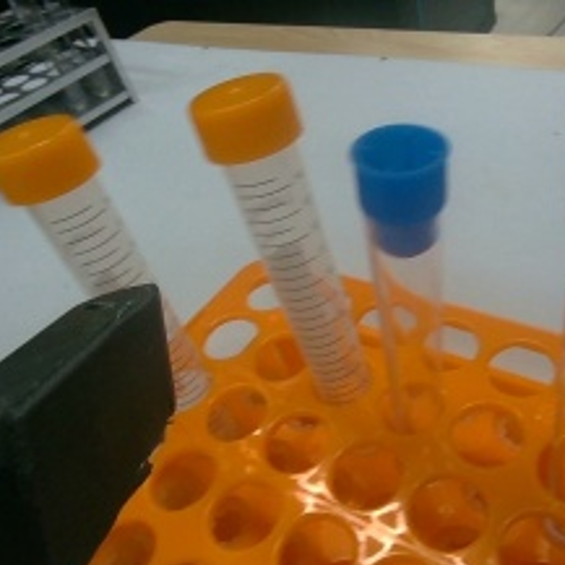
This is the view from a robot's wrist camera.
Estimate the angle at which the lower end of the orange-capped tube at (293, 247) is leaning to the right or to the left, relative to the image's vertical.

To the right by 21 degrees

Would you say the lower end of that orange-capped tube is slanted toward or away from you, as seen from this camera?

Away from me

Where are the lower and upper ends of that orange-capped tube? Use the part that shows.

(351, 400) and (229, 80)

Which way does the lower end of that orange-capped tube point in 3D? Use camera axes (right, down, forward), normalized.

(0.31, 0.77, 0.55)

